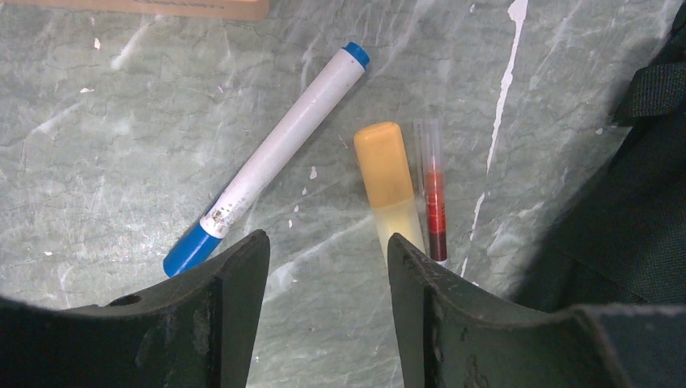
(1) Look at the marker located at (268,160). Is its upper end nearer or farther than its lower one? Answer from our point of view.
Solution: nearer
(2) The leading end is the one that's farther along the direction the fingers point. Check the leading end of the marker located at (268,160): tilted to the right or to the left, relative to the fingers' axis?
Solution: to the right
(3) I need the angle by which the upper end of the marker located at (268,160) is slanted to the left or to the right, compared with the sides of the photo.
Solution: to the right by 39 deg
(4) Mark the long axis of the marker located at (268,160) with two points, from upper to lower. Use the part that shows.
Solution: (361,47) and (172,278)
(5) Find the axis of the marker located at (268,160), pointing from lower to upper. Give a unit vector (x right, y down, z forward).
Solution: (0.65, -0.76, -0.09)
